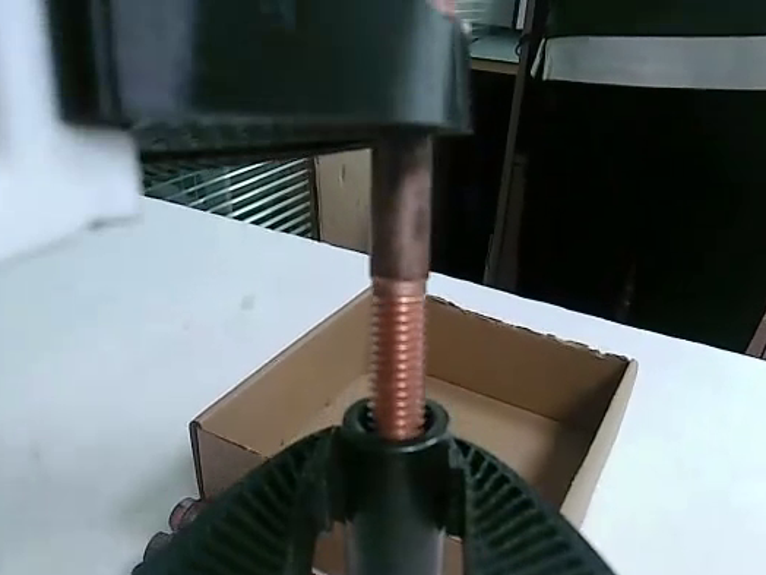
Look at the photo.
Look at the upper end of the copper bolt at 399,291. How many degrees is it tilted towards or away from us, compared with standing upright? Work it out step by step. Ends: upper 400,136; lower 397,439
Axis, lower to upper (right, down, forward): [0.01, -0.97, -0.24]
Up: [0.03, -0.89, -0.45]
Result: away by 12 deg
